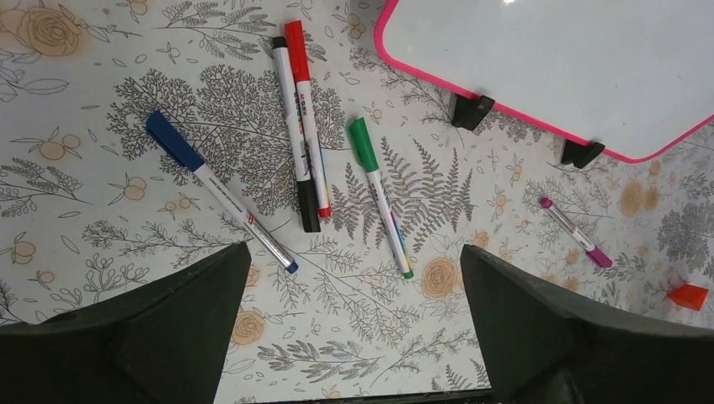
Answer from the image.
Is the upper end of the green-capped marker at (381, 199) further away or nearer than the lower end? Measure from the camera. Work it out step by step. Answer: Ends: upper (353, 120); lower (409, 278)
Axis, lower to upper (right, down, forward): [-0.34, -0.91, -0.24]
Result: Nearer
